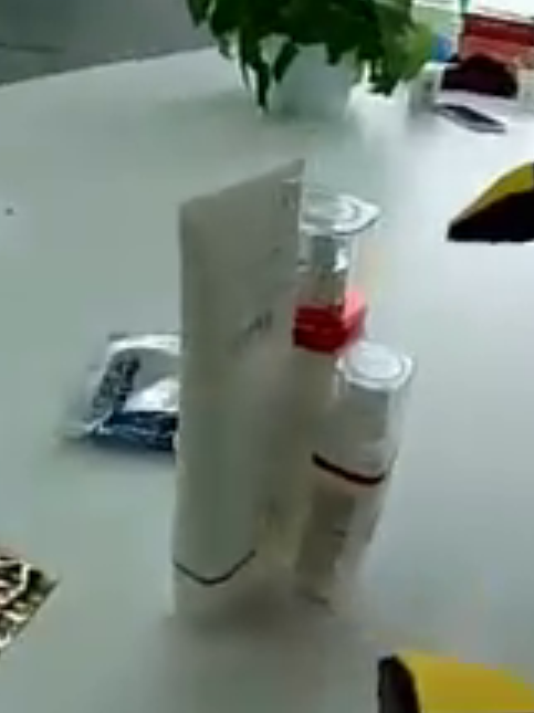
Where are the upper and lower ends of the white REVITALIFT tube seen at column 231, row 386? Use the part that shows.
column 246, row 156 and column 204, row 614
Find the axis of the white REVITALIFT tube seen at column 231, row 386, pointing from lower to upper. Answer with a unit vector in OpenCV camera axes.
x=0.10, y=-0.87, z=-0.49
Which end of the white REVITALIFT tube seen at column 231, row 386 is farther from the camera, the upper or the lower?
the lower end
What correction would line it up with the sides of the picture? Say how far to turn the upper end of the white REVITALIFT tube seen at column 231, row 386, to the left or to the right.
turn it 5° to the left
